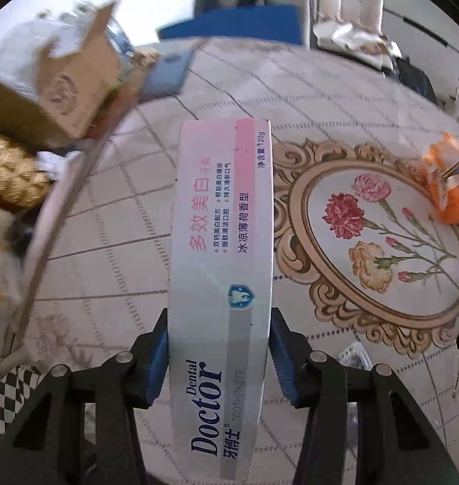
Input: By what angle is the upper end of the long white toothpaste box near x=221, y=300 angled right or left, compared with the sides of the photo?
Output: Right by 3 degrees.
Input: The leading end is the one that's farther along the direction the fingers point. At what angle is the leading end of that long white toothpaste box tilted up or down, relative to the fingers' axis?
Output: Up by 70 degrees.
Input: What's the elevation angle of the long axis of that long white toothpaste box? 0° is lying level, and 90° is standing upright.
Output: 8 degrees.
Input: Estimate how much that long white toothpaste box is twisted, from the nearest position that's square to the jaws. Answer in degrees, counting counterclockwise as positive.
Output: -2
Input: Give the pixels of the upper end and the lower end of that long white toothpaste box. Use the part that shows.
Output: x=229, y=117 and x=213, y=479
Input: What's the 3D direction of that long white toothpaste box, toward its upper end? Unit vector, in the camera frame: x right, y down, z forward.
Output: [0.04, -0.99, 0.13]
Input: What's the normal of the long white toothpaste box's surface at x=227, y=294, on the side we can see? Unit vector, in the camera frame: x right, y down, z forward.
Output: [-0.11, -0.13, -0.99]
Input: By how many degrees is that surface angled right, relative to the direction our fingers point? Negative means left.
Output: -10
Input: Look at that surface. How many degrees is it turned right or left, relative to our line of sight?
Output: Left by 6 degrees.
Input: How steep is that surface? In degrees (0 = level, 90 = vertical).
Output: 9 degrees.
